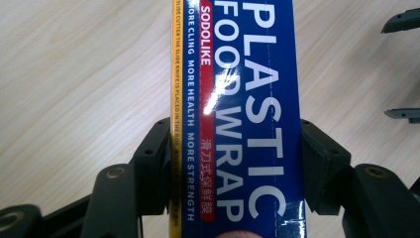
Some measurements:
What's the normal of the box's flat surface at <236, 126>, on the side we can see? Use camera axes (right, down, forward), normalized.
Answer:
(0.05, -0.15, -0.99)
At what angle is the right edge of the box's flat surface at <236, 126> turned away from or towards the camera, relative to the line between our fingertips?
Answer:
3° away.
